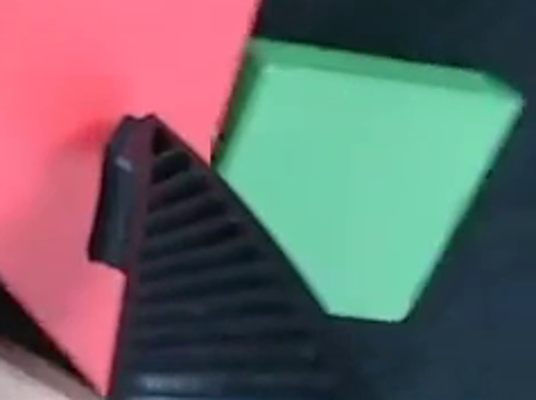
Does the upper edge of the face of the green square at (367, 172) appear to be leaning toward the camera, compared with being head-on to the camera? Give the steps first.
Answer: Normal (right, down, forward): x=0.38, y=0.55, z=-0.74
Result: Yes
